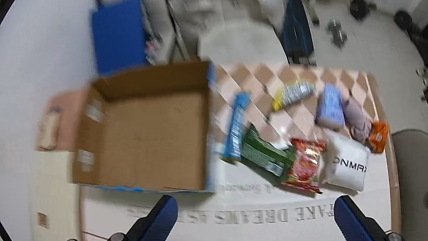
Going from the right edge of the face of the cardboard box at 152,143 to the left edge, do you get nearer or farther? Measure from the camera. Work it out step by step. Normal (right, down, forward): [-0.16, -0.38, -0.91]
Result: Farther.
